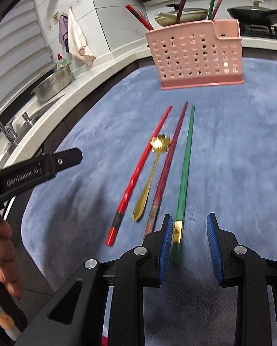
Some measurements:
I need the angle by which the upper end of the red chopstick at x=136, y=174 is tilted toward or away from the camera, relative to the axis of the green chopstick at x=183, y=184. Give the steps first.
Ends: upper x=170, y=105; lower x=108, y=245
Axis, lower to upper (right, down, forward): x=0.36, y=-0.81, z=0.47
Other ends: upper x=193, y=105; lower x=174, y=264
Other axis, lower to upper: x=0.25, y=-0.80, z=0.54
Result: 5° toward
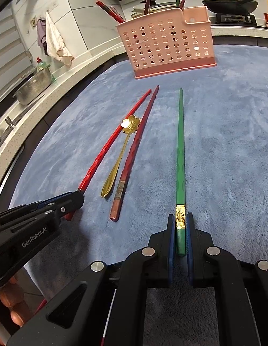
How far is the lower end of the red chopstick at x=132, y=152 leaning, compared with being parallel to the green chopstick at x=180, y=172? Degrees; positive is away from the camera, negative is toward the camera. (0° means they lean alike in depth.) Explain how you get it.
Ends: lower x=113, y=221; upper x=158, y=85
Axis, upper to lower (right, down, forward): x=-0.23, y=0.82, z=-0.52
Other ends: lower x=180, y=256; upper x=181, y=88
Other axis, upper to lower: x=-0.16, y=0.81, z=-0.56
Result: 3
